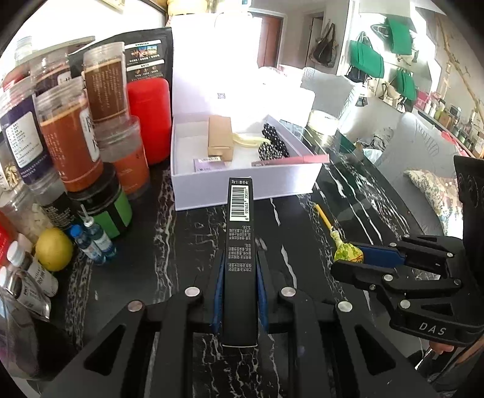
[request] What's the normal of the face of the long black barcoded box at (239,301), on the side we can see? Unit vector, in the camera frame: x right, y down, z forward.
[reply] [0.00, -0.60, -0.80]
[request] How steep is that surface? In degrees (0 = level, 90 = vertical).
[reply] 10 degrees.
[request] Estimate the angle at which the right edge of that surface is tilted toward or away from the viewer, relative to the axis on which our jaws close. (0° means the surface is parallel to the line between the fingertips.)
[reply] Toward by 2 degrees.
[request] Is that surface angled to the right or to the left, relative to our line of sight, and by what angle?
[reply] 0 degrees.
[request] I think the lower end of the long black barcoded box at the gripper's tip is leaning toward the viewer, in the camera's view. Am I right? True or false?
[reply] True.
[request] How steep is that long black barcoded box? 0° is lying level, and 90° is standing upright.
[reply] 6 degrees.
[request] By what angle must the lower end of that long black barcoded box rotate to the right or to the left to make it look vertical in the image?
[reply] 0 degrees.
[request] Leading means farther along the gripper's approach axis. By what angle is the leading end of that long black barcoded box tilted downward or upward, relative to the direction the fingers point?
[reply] Up by 38 degrees.
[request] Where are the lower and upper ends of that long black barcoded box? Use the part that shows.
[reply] (239,347) and (240,178)
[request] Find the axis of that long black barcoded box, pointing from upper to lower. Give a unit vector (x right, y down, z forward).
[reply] [0.00, 0.77, -0.63]
